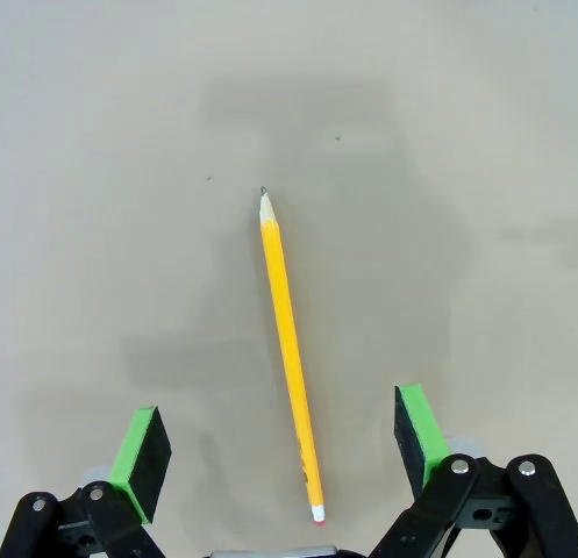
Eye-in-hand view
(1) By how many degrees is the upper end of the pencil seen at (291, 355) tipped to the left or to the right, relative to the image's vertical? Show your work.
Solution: Ends: upper (262, 187); lower (319, 524)
Result: 10 deg left
